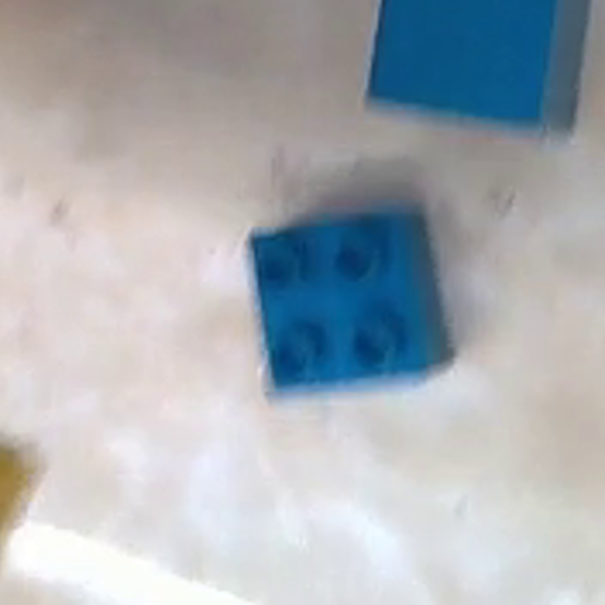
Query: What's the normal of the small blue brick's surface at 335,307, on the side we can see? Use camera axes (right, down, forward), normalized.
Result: [-0.36, 0.05, -0.93]
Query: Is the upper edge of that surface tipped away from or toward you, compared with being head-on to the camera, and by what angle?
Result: 3° toward
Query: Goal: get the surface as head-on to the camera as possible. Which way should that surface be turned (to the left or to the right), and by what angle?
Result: turn it 20° right
